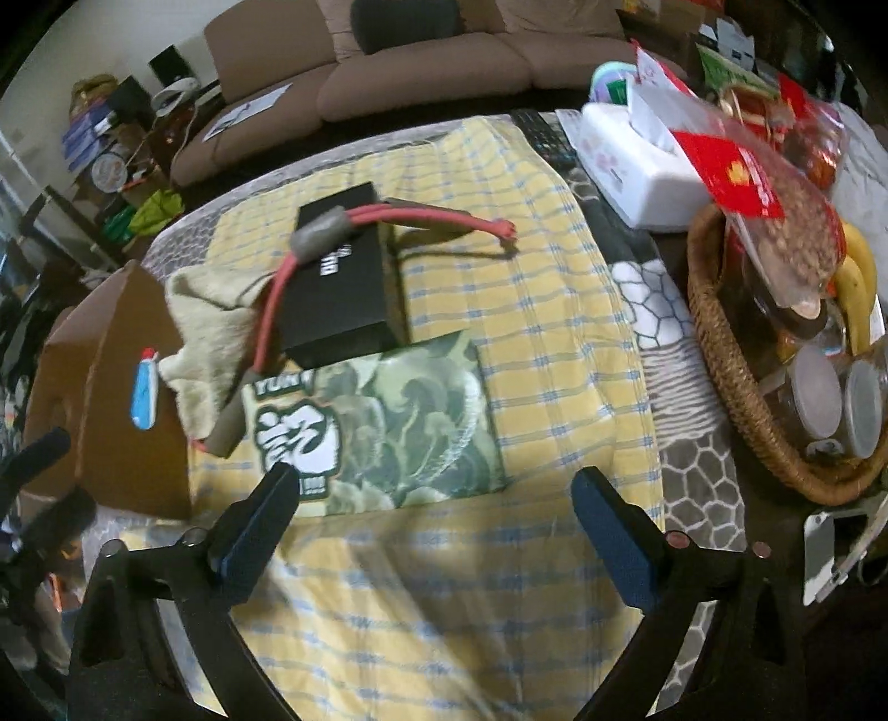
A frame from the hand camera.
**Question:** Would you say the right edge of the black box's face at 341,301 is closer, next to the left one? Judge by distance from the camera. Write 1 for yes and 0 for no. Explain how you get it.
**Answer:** Normal (right, down, forward): x=-0.14, y=-0.40, z=-0.91
Result: 1

